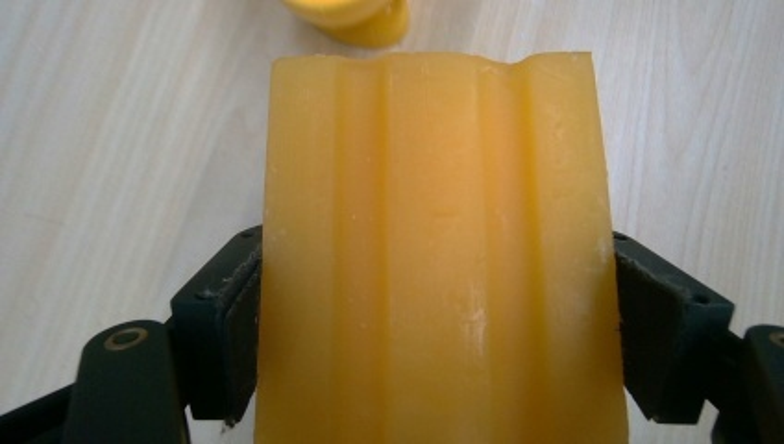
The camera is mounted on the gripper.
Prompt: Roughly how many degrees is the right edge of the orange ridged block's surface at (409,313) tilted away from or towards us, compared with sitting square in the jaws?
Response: 1 degree towards us

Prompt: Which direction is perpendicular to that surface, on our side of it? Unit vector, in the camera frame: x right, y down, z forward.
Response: (-0.02, -0.14, -0.99)

